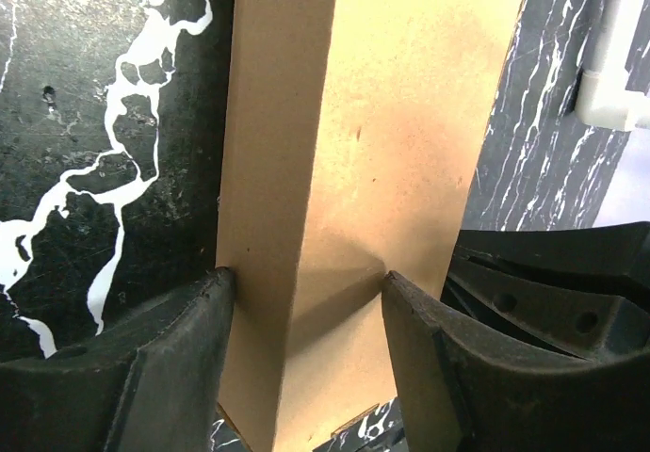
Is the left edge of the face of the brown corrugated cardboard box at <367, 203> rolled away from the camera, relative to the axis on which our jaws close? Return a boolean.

false

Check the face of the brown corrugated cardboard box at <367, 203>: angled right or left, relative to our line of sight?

right

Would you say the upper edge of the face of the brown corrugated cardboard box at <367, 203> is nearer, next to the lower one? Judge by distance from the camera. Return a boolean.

true

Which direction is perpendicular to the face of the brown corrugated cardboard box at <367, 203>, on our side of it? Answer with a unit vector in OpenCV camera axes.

[0.66, 0.34, -0.67]

